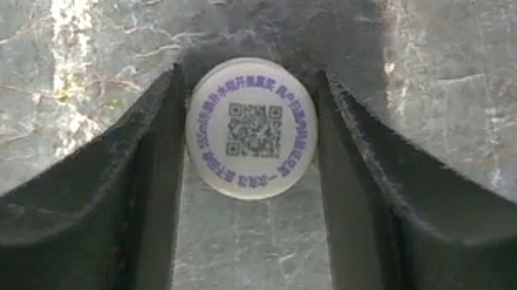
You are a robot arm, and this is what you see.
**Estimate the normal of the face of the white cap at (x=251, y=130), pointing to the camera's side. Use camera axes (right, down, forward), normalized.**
(0.02, 0.24, -0.97)

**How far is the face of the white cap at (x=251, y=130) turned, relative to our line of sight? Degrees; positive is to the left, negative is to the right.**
0

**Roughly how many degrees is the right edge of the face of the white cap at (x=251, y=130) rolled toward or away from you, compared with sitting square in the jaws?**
1 deg away from me

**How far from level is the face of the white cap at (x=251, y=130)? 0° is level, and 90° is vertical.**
9 deg

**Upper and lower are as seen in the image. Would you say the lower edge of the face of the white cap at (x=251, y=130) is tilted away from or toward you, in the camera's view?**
Away from me

